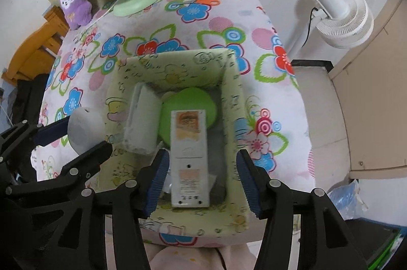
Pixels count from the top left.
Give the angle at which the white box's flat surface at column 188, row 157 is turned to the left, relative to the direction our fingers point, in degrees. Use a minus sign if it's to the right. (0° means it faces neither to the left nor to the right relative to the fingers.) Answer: 2
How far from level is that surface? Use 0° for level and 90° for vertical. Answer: 5 deg
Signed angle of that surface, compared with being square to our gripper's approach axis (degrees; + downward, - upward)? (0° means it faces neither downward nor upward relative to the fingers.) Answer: -33
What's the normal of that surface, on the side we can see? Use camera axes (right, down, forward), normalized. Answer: (-0.02, -0.19, -0.98)
